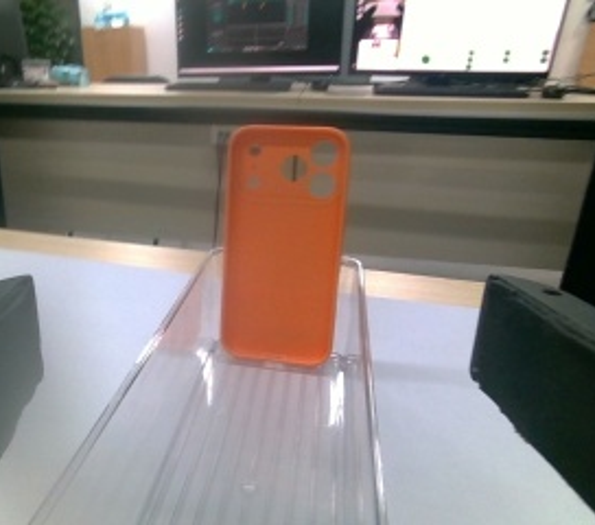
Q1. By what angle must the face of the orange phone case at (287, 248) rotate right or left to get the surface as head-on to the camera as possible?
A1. turn it 5° right

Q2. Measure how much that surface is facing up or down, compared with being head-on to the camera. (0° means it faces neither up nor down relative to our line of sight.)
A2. 7° down

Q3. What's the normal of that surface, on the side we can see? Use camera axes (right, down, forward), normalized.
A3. [-0.06, 0.15, -0.99]

